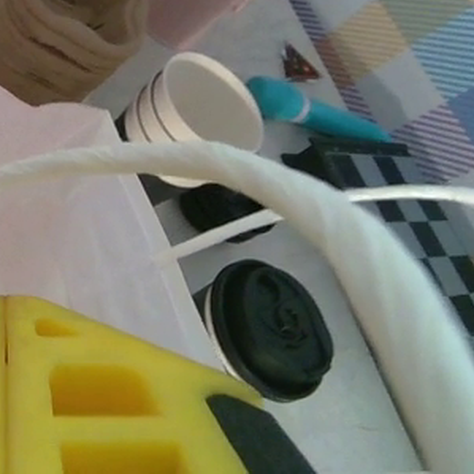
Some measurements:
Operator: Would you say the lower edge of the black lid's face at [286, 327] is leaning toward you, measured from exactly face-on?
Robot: Yes.
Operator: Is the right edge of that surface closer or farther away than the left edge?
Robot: Farther away.
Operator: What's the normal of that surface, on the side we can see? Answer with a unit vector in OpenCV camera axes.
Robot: x=0.66, y=-0.39, z=-0.64
